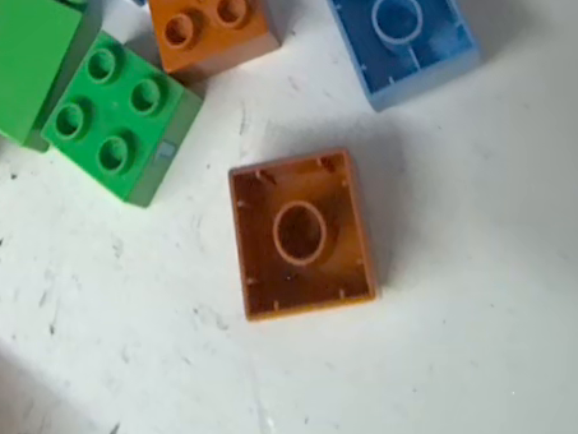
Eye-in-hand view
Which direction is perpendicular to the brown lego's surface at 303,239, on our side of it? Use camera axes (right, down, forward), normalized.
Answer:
x=-0.13, y=-0.17, z=-0.98
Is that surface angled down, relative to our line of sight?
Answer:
No.
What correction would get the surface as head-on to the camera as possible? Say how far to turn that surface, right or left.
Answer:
Turn it 7 deg right.
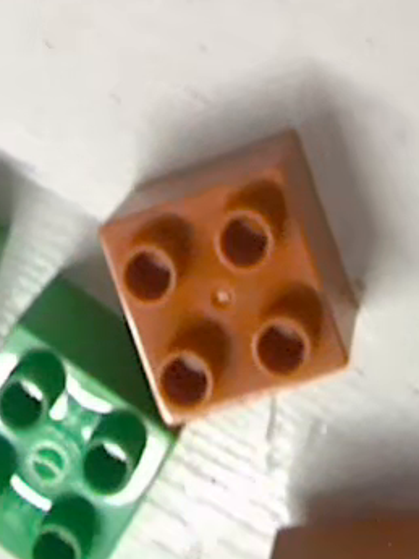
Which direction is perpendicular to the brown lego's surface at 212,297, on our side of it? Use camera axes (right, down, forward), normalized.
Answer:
x=-0.18, y=0.37, z=-0.91
